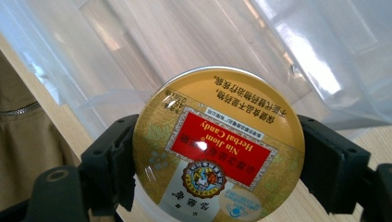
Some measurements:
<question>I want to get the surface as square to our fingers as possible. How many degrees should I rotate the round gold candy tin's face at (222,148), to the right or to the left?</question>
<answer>Turn it 4 degrees to the right</answer>
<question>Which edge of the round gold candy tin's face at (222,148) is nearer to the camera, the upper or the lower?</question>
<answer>The upper edge</answer>
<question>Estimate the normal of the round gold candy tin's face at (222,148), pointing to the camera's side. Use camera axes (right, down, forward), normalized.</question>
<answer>x=-0.06, y=0.17, z=-0.98</answer>
